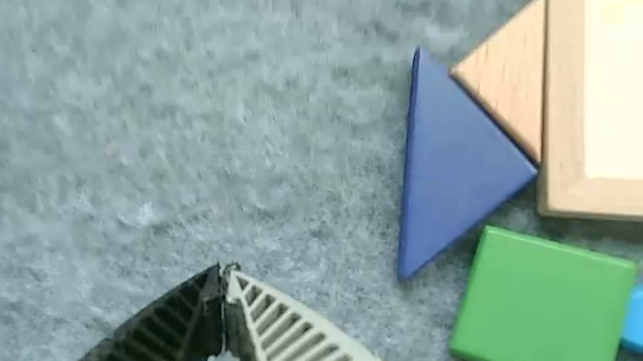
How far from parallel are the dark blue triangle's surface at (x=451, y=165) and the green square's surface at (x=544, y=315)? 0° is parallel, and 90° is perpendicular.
17°.
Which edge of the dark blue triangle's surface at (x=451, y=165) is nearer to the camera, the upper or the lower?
Lower.
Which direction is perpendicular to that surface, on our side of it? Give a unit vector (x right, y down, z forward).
(-0.02, -0.19, -0.98)
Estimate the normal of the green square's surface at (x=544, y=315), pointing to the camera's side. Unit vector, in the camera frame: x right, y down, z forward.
(-0.28, -0.31, -0.91)
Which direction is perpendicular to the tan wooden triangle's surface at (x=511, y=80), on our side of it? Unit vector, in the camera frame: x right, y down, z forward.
(0.00, -0.18, -0.98)
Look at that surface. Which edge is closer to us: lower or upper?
Lower.
